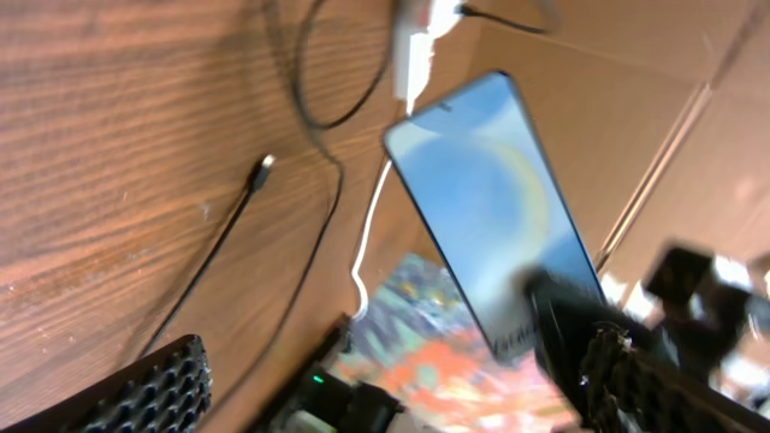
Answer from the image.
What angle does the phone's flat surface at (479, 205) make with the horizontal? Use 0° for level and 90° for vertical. 67°
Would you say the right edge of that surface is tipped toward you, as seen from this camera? No
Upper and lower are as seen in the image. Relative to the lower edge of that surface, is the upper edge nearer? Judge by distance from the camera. Yes
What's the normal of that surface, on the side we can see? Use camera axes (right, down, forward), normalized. (0.08, 0.16, -0.98)
